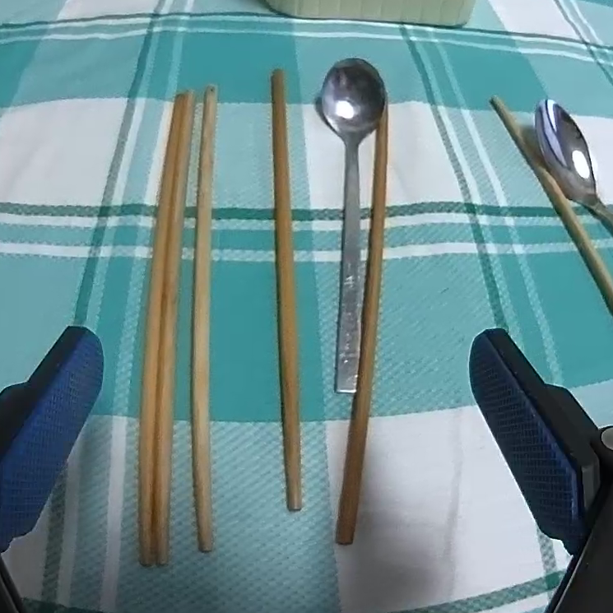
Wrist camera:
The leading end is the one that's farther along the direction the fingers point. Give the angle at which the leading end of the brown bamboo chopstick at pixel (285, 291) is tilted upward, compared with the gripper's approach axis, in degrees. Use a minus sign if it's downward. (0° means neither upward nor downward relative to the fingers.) 36
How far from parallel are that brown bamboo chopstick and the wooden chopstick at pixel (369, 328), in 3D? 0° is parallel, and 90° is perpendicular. 11°
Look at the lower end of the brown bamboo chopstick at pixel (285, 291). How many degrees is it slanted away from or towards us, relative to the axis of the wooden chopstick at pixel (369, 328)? 0°
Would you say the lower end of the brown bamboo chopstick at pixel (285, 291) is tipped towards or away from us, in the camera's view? towards us
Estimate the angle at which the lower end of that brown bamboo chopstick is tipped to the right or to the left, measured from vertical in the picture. to the right by 2°
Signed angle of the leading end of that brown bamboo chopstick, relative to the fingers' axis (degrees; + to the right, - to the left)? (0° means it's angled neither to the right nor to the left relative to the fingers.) -2
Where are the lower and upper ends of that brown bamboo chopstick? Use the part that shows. (294, 510) and (277, 69)
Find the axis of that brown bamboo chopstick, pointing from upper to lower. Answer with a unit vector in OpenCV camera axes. [0.06, 0.89, -0.45]
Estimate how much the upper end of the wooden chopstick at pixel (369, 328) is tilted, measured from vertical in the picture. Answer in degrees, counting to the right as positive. 5
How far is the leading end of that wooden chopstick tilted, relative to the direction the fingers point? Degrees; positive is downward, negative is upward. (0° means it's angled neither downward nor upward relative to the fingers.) -36
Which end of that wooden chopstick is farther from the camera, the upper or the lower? the upper end
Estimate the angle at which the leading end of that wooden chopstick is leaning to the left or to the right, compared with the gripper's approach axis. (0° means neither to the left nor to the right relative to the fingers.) to the right by 12°
